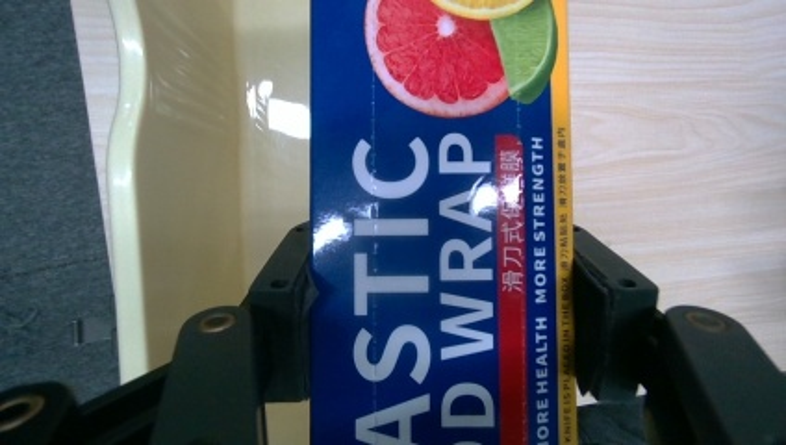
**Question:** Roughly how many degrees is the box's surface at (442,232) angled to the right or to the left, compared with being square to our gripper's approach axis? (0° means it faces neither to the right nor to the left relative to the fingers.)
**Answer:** right by 1°

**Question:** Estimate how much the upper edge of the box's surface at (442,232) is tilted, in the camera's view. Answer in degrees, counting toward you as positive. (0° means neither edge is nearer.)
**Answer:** -2

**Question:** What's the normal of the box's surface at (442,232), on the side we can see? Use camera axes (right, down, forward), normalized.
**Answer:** (0.01, -0.06, -1.00)

